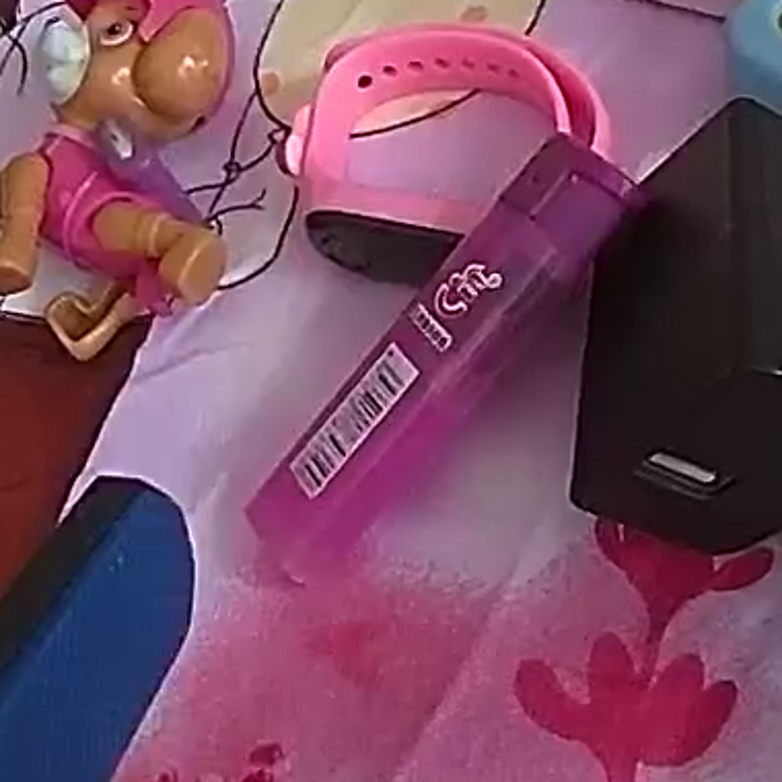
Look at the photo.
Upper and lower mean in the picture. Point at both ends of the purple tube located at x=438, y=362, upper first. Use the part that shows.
x=603, y=156 and x=275, y=567
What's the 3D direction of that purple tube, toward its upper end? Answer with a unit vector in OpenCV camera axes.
x=0.61, y=-0.76, z=-0.21
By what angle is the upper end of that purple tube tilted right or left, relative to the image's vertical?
Right by 39°.
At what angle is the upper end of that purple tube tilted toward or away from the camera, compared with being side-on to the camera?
Toward by 10°.
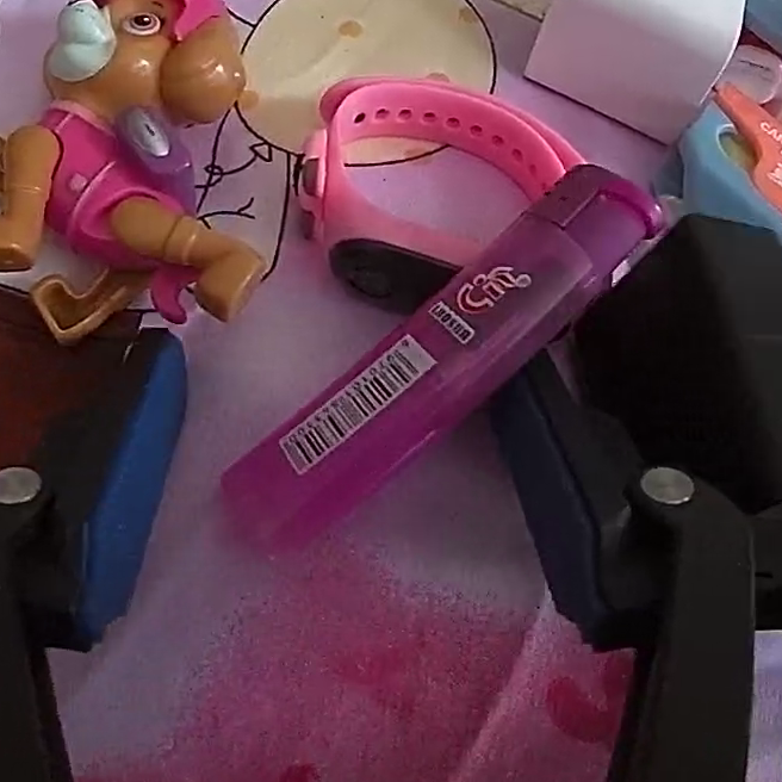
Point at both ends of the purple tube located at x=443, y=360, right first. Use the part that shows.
x=633, y=177 and x=240, y=528
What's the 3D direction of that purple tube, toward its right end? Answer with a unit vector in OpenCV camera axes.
x=0.75, y=-0.66, z=-0.02
